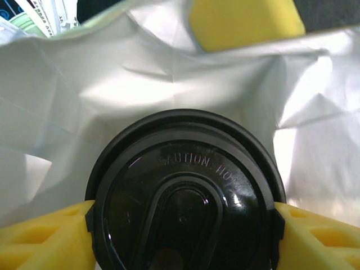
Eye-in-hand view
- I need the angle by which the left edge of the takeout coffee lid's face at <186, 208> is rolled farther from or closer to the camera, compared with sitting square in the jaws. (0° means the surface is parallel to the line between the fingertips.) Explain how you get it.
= Normal (right, down, forward): [-0.01, -0.06, -1.00]
Line between the fingertips: [1.00, 0.00, -0.02]
Result: Closer by 1 degree.
